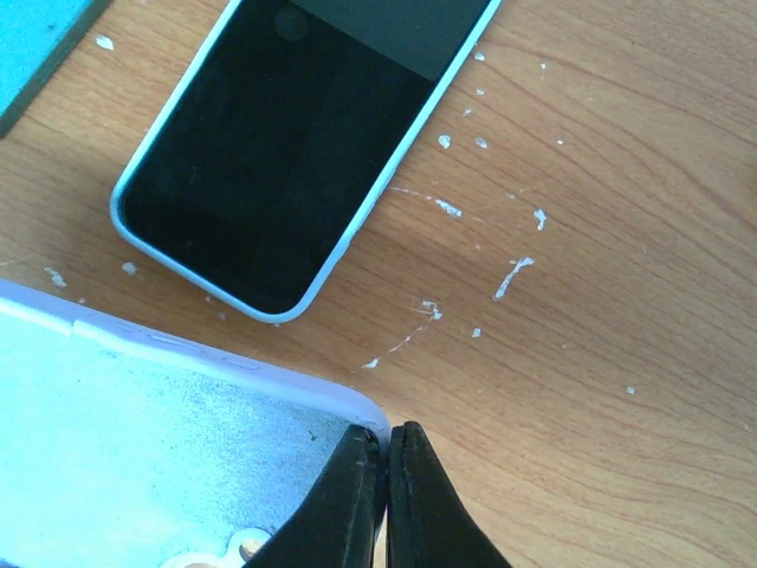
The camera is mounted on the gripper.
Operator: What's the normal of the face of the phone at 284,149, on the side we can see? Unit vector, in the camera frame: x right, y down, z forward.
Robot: x=0.06, y=0.04, z=-1.00
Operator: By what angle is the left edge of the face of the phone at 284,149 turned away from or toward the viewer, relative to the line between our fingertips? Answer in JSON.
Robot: {"direction": "toward", "degrees": 4}
